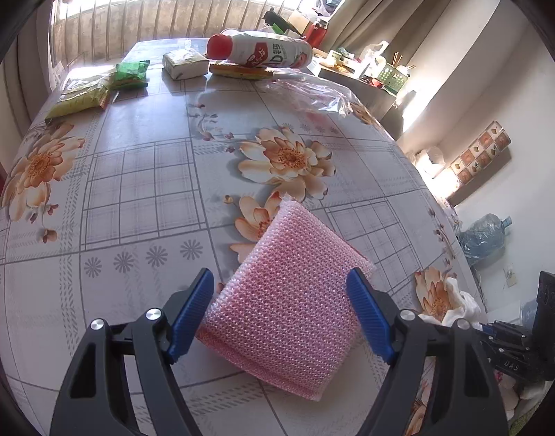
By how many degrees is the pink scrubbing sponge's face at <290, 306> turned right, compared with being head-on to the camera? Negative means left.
18
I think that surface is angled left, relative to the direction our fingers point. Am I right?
no
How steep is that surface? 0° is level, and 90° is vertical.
7 deg
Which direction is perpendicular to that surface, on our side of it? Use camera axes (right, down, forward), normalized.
(0.25, -0.41, -0.88)
